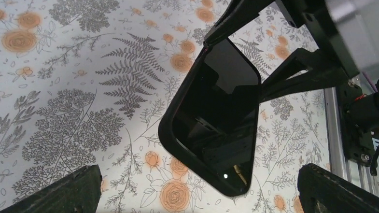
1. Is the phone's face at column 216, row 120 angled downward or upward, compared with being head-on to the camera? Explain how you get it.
Normal (right, down, forward): x=0.62, y=-0.43, z=-0.66
Result: upward
